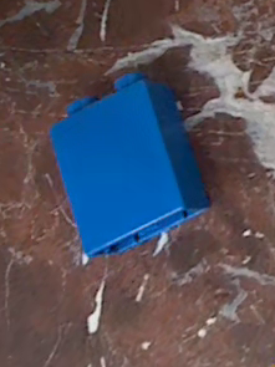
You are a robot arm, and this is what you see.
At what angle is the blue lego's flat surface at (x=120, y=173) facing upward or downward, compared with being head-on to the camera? up by 4 deg
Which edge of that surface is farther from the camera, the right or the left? left
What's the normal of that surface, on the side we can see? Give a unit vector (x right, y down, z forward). x=-0.52, y=-0.04, z=-0.85
